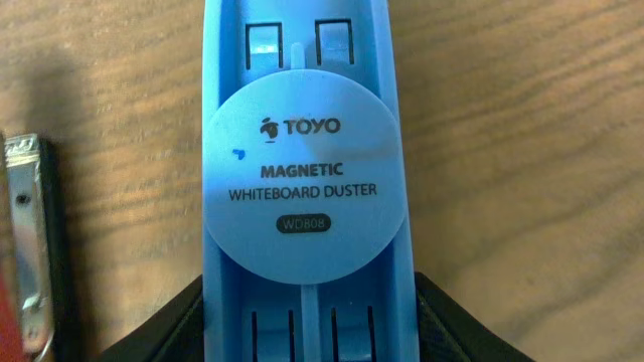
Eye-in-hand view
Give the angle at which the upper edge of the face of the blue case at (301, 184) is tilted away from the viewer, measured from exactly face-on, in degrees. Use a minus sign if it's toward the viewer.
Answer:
6
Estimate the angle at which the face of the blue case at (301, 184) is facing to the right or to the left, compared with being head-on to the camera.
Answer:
to the left by 3°
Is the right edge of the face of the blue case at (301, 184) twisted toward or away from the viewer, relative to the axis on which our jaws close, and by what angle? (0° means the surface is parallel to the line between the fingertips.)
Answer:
0°
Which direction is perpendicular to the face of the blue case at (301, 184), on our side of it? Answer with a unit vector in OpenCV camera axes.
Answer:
[0.00, -0.12, -0.99]
